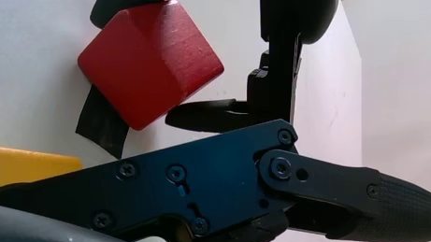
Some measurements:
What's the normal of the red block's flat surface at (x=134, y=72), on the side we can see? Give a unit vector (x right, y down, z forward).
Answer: (-0.34, 0.46, -0.82)
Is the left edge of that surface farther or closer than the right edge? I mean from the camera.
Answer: Farther
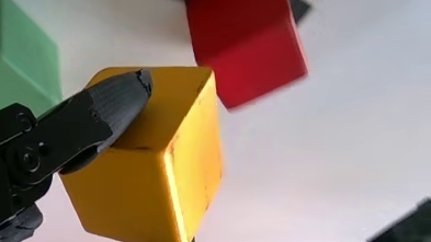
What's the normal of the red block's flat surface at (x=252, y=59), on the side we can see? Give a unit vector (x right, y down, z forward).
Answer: (0.19, 0.78, -0.59)
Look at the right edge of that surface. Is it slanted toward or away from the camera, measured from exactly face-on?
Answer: Away
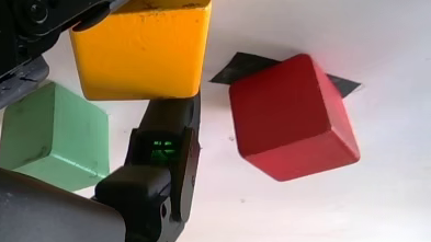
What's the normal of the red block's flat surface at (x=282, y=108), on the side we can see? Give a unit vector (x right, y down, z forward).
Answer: (-0.48, -0.38, -0.79)
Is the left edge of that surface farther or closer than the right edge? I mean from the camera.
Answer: Farther
